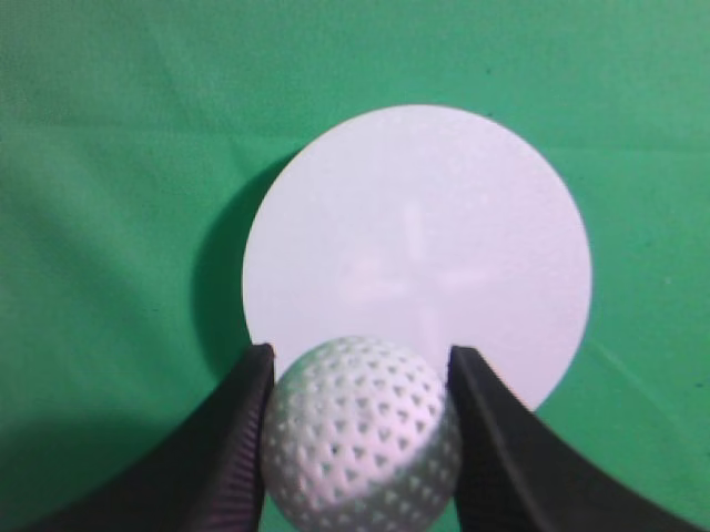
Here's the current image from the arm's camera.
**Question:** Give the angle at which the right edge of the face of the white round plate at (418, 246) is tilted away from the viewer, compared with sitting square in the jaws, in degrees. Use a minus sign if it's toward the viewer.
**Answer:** 2

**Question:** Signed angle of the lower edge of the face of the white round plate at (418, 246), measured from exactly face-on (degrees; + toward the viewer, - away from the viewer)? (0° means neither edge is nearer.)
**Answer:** -4

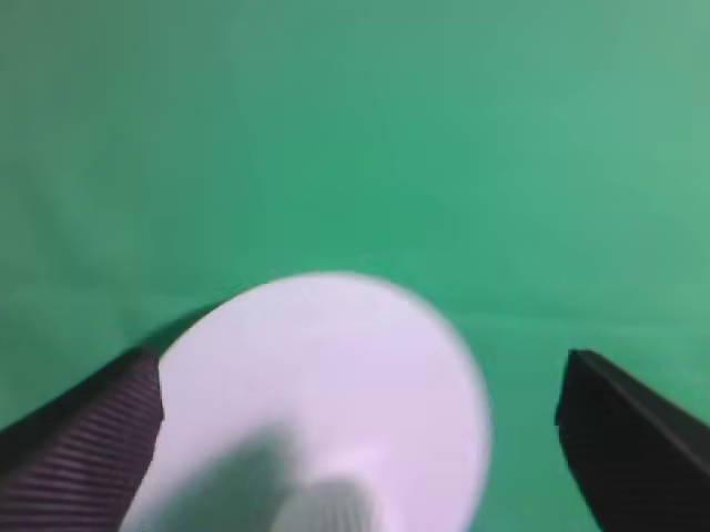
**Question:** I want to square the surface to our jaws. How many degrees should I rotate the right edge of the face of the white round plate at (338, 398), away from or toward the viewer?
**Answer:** Turn it 9° toward the viewer

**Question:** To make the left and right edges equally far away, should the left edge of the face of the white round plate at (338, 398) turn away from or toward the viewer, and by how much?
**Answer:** Turn it 8° away from the viewer

